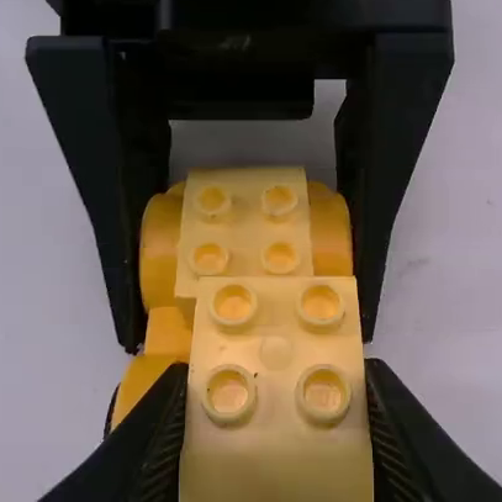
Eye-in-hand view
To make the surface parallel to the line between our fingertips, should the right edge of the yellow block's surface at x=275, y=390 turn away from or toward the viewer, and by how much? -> turn it 2 deg toward the viewer
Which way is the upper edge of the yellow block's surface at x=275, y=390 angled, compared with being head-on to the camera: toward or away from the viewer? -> away
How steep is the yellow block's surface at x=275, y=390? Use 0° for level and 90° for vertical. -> 3 deg
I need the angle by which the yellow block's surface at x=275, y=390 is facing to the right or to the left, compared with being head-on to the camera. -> 0 deg
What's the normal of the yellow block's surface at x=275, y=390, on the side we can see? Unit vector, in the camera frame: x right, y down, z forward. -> [-0.03, -0.53, -0.85]
